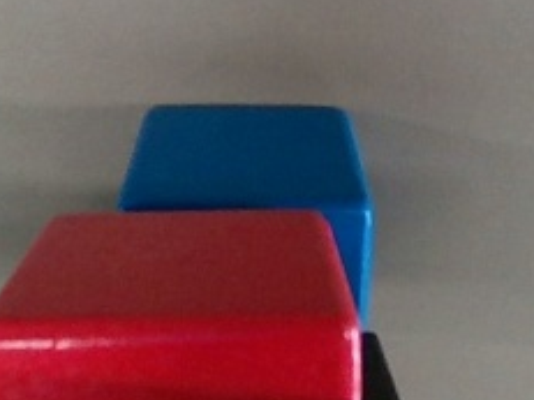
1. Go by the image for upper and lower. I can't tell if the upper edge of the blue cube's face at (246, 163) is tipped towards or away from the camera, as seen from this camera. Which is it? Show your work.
Normal (right, down, forward): x=0.02, y=-0.88, z=-0.48
Result: Away from the camera
